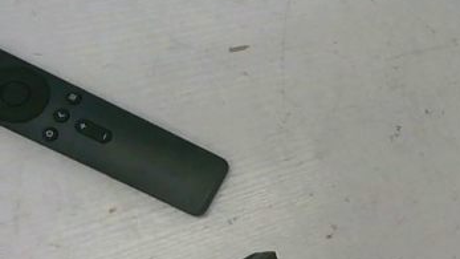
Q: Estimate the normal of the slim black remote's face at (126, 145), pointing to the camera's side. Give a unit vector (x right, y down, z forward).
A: [-0.07, -0.29, -0.96]
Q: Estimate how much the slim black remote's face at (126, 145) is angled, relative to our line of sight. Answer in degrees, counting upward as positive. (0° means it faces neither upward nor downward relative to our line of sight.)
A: 15
